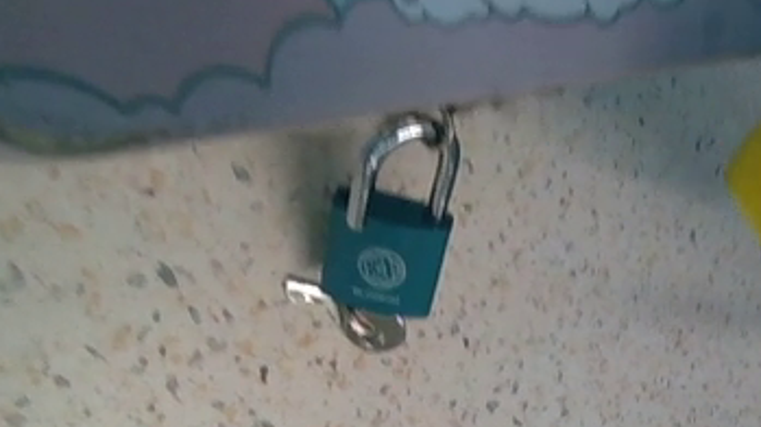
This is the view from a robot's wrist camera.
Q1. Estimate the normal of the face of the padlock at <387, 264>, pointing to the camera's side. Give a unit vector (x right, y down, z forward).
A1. [0.03, 0.46, -0.89]

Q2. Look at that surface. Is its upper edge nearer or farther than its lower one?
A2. Nearer

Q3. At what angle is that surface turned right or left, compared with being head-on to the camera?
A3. Right by 2 degrees

